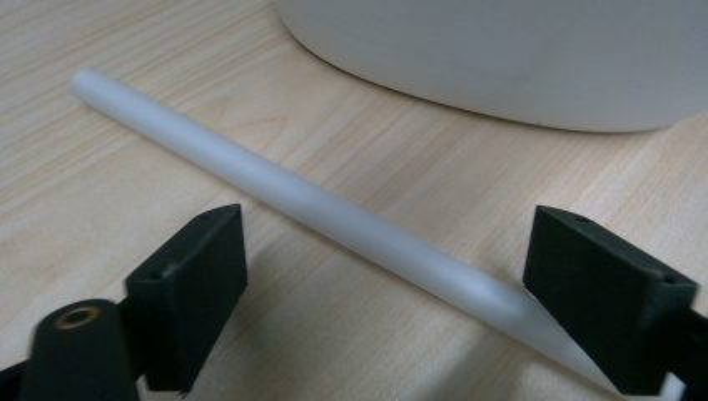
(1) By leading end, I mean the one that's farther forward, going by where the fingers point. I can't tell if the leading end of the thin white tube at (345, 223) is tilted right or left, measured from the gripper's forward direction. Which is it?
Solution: left
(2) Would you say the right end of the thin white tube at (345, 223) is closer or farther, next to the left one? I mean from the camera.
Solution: closer
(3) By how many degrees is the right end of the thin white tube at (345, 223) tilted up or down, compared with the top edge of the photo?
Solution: down by 28°
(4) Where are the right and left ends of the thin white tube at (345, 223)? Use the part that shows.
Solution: (622, 371) and (74, 76)
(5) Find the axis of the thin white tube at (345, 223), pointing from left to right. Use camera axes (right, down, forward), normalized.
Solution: (0.87, 0.45, -0.20)
